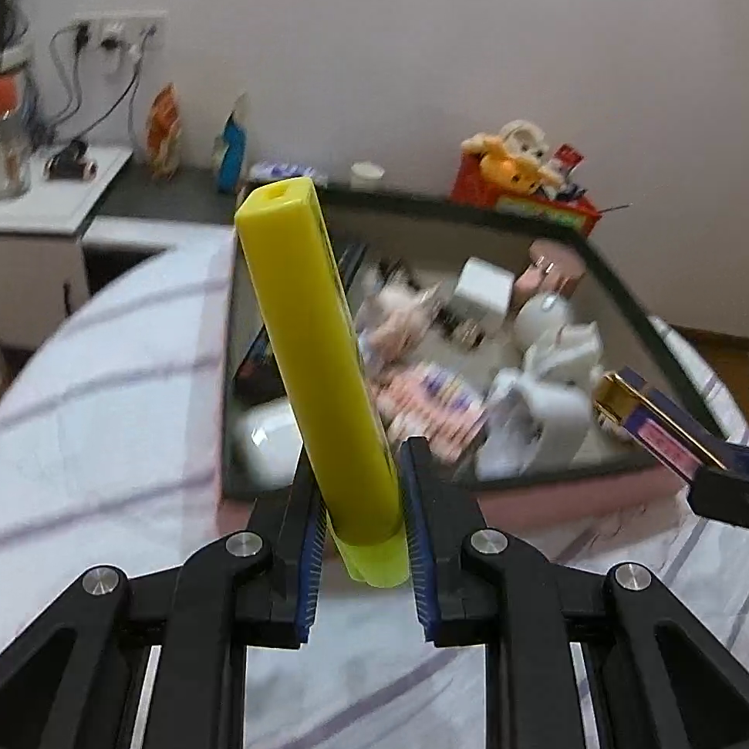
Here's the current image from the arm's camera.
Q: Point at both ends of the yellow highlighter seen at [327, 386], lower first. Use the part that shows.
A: [386, 588] and [273, 182]
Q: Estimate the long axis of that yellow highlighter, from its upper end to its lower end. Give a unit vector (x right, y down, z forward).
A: [0.21, 0.89, 0.40]
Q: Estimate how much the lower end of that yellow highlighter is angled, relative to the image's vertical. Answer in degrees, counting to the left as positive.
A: -15
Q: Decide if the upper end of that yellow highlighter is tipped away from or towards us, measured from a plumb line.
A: away from us
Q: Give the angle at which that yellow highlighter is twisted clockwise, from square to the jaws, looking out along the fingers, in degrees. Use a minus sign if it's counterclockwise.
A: -13
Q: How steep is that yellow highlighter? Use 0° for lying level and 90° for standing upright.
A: 56 degrees
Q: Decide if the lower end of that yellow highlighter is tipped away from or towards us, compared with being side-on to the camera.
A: away from us
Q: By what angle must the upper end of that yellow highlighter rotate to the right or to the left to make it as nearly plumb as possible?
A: turn it 30 degrees to the right
